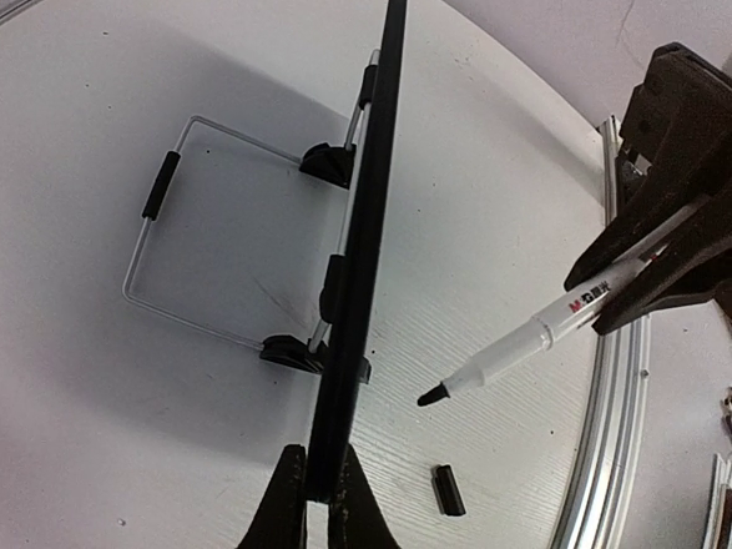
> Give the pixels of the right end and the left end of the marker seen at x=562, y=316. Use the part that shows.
x=695, y=207 and x=419, y=407
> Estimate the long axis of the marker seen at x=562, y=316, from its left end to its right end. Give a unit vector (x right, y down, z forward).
[0.88, -0.45, 0.15]
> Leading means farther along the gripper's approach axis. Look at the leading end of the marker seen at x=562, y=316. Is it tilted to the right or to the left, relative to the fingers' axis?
Right
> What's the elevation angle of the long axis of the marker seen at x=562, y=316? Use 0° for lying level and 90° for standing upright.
24°
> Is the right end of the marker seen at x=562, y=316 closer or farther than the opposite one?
Farther
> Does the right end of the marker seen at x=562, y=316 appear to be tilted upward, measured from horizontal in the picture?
Yes
